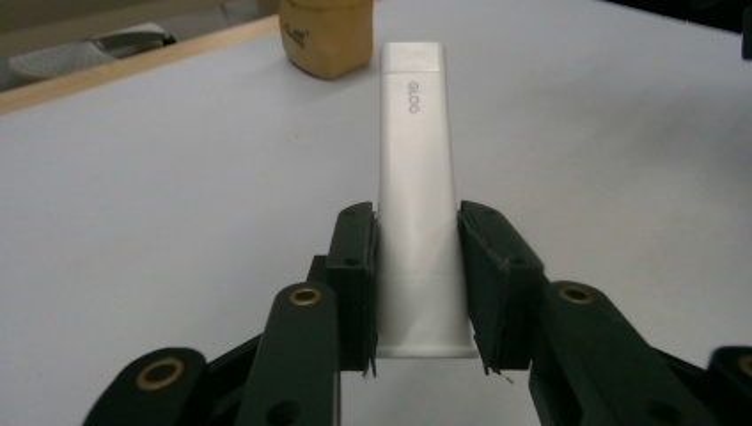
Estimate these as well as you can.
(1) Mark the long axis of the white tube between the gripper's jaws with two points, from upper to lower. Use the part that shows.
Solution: <407, 41> and <424, 356>
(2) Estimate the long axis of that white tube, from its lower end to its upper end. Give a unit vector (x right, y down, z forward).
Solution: [-0.01, -0.94, 0.35]
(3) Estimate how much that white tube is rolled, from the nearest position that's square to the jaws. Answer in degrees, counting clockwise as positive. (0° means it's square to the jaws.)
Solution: -1
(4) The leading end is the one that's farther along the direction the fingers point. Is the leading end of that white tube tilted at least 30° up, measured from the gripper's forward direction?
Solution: Yes.
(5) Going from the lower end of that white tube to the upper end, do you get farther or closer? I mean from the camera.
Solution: Farther.
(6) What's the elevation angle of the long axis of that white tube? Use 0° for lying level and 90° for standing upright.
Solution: 23°.
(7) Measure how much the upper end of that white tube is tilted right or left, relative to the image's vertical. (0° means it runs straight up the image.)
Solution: Left by 3°.
